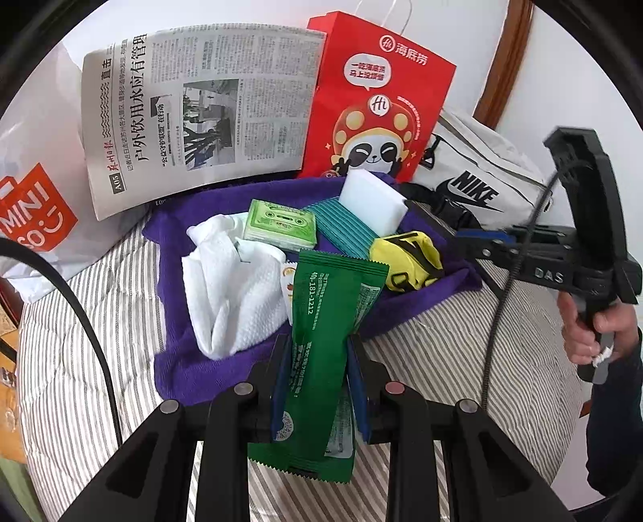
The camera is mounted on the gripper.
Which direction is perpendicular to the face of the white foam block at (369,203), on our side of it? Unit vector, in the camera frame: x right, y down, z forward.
x=-0.65, y=0.30, z=-0.69

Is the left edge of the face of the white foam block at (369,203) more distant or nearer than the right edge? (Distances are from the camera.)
more distant

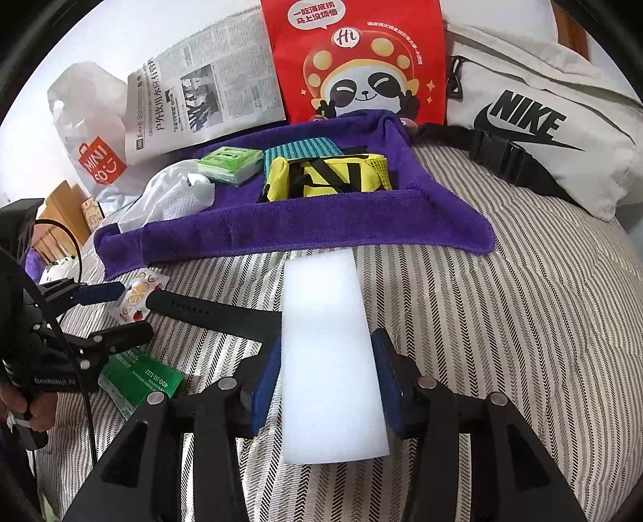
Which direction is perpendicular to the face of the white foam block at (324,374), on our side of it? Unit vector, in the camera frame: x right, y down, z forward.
x=-0.15, y=-0.67, z=-0.73

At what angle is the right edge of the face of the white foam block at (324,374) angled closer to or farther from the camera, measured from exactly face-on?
closer by 8 deg

